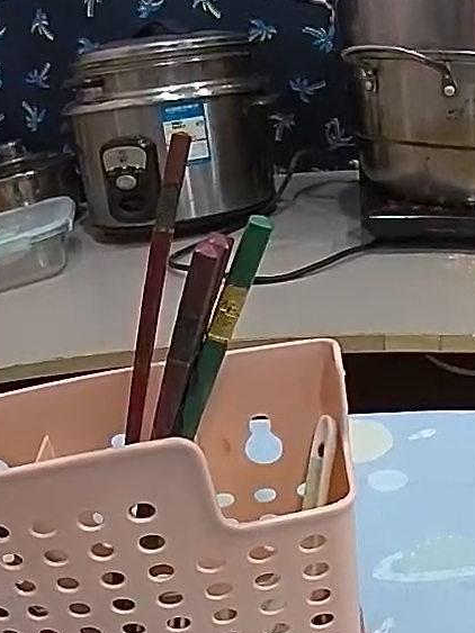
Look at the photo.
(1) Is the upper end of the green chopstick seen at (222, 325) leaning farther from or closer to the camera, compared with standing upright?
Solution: closer to the camera
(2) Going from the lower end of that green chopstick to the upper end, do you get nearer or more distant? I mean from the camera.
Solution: nearer
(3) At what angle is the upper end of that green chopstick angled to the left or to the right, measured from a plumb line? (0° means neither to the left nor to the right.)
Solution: 27 degrees to the right
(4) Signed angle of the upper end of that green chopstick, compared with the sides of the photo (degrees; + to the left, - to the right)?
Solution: -20
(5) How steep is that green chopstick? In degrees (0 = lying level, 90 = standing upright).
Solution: 62 degrees
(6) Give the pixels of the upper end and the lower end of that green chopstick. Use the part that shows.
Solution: (264, 216) and (182, 436)
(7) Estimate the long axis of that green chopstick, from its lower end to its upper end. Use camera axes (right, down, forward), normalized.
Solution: [0.31, -0.84, -0.44]
